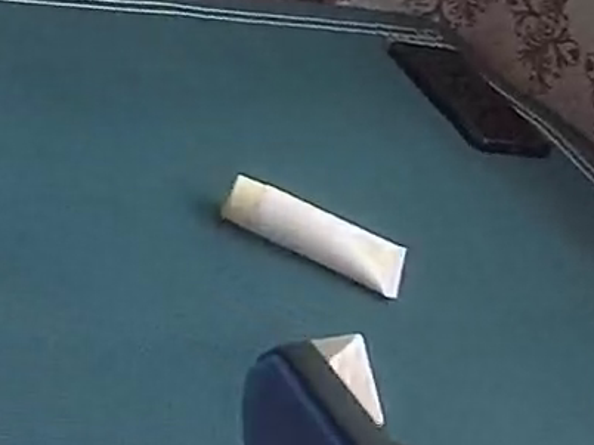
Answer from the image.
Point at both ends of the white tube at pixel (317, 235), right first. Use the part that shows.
(406, 278) and (226, 193)

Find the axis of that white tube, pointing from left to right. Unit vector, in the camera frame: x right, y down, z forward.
[0.90, 0.41, 0.14]

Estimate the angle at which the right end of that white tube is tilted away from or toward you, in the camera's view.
9 degrees away from me

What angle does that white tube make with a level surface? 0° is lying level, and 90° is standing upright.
6 degrees

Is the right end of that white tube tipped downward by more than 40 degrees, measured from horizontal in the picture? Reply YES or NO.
NO

